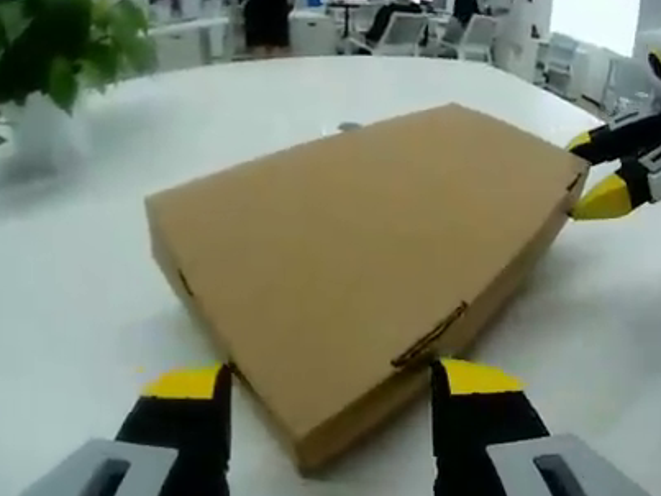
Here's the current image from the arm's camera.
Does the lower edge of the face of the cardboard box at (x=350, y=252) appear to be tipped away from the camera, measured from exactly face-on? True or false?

False

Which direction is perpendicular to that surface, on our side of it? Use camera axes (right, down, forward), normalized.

[0.03, -0.73, -0.68]

